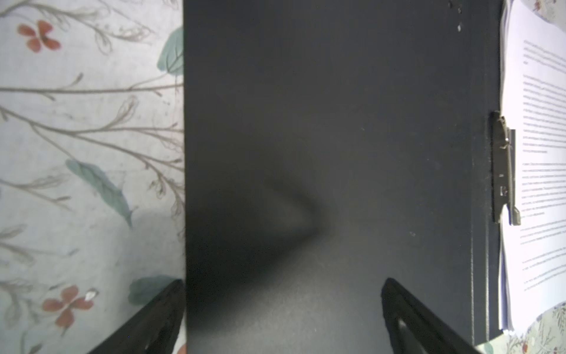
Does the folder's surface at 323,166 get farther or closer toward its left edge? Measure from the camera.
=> closer
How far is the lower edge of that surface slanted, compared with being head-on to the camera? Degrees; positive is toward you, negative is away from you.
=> 3
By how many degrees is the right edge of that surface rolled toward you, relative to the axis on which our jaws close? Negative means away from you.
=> -20
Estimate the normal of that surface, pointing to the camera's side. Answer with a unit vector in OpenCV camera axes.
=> (0.35, 0.00, -0.94)
